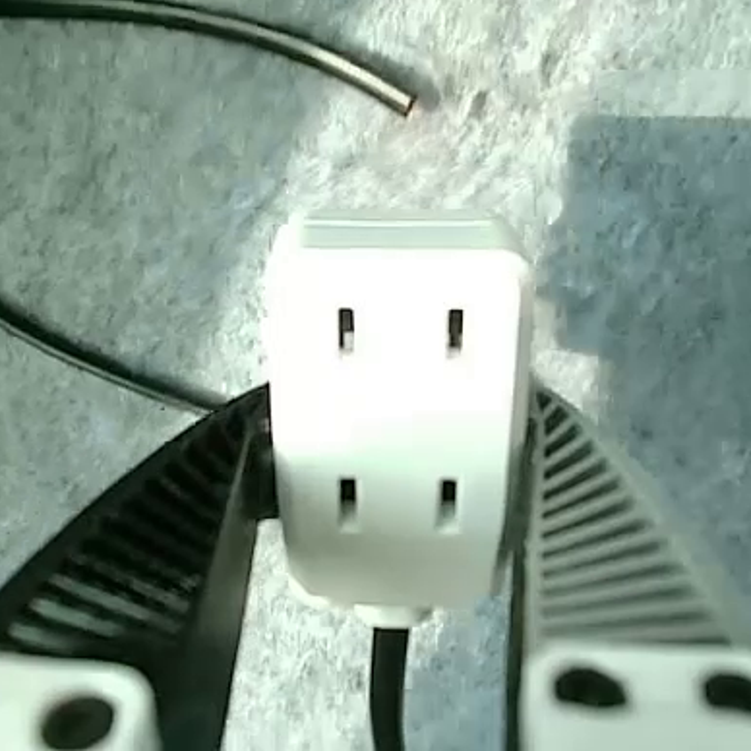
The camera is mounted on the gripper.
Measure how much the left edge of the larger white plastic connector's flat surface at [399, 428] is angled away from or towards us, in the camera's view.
away from us by 1 degree
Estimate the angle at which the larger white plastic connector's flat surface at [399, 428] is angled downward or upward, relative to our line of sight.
downward by 29 degrees
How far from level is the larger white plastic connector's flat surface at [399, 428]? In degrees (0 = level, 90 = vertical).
5 degrees
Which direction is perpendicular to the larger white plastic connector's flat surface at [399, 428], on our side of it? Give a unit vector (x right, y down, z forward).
(-0.05, 0.43, -0.90)
